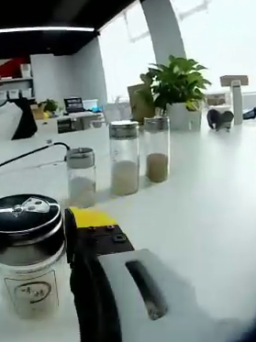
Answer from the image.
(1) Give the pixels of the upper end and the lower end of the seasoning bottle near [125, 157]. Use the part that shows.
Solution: [123, 121] and [124, 194]
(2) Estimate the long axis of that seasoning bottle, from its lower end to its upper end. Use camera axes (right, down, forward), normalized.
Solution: [-0.01, -0.94, -0.35]
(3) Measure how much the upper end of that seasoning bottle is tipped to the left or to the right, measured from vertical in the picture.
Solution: 1 degree to the left
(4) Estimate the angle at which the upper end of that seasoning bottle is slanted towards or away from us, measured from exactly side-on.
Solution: 17 degrees towards us
